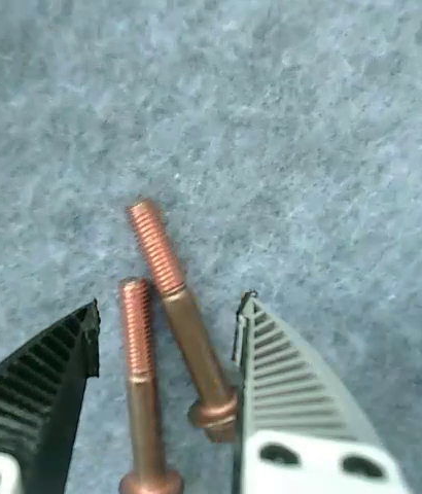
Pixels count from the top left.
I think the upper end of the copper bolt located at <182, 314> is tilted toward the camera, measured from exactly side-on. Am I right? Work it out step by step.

Ends: upper <140, 200>; lower <230, 440>
Axis, lower to upper (right, down, forward): (-0.34, -0.93, -0.13)
Result: Yes.

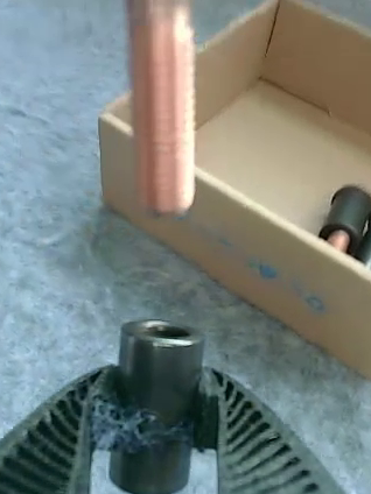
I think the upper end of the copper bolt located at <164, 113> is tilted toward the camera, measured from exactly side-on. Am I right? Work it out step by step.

Ends: upper <160, 0>; lower <167, 214>
Axis, lower to upper (right, down, forward): (-0.01, -0.91, -0.42)
Result: Yes.

